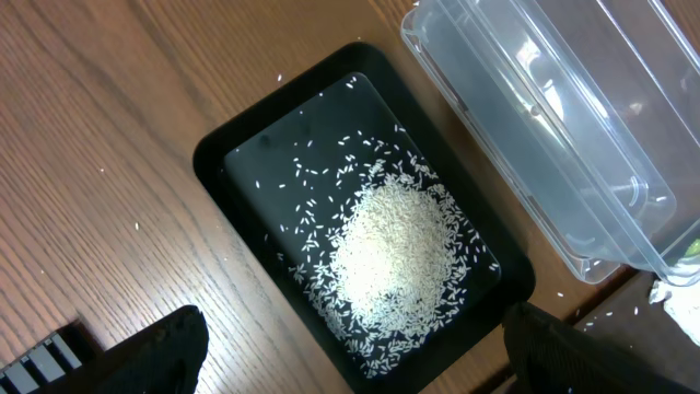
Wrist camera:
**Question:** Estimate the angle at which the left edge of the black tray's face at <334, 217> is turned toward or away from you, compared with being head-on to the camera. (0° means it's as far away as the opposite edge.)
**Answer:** 4° toward

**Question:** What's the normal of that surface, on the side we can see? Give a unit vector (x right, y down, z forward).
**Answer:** x=0.11, y=-0.06, z=-0.99

